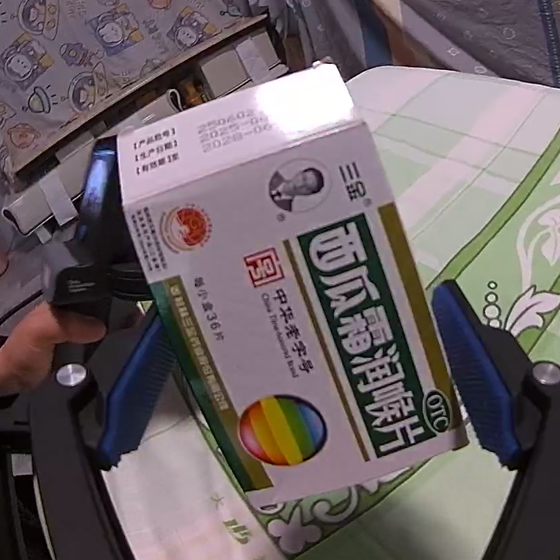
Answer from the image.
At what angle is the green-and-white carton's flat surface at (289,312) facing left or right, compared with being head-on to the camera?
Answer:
1° left
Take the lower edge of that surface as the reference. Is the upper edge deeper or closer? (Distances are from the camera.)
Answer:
closer
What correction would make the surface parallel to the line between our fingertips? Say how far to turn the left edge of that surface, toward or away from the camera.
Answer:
turn it 2° away from the camera
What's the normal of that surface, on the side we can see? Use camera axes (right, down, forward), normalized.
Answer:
x=-0.03, y=0.15, z=-0.99
